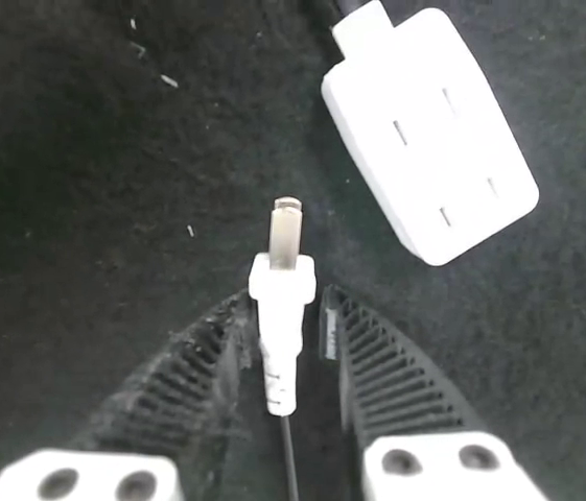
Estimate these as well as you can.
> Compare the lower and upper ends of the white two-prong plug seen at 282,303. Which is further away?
lower
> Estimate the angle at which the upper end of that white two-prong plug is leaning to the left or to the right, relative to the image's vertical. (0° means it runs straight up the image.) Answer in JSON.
{"direction": "right", "degrees": 2}
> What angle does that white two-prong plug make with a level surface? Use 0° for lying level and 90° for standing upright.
4 degrees
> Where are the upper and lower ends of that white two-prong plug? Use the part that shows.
285,197 and 278,415
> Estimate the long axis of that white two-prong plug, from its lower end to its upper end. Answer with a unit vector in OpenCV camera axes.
[0.03, -0.96, -0.29]
